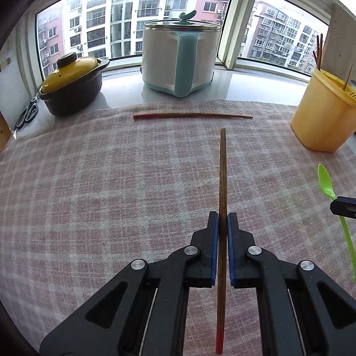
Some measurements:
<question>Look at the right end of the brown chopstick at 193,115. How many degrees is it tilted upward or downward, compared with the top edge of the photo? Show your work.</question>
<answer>Ends: right 252,117; left 133,117
Result: 0 deg.</answer>
